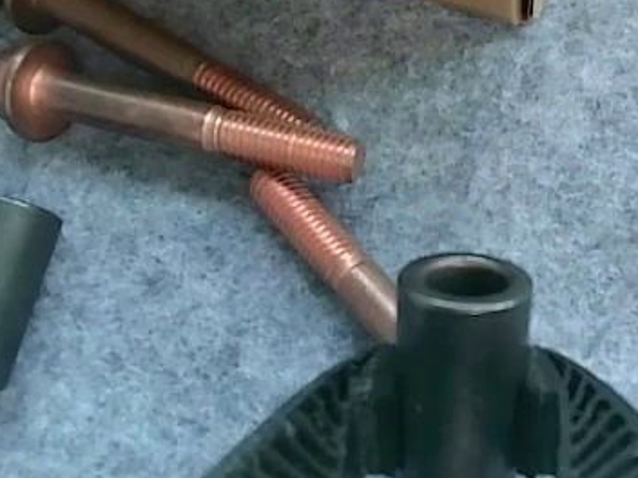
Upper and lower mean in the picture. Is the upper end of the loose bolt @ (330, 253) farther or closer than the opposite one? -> farther
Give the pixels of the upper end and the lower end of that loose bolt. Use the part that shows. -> (257, 170) and (401, 333)
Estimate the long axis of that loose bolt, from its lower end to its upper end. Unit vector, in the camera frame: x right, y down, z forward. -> x=-0.60, y=-0.70, z=0.38
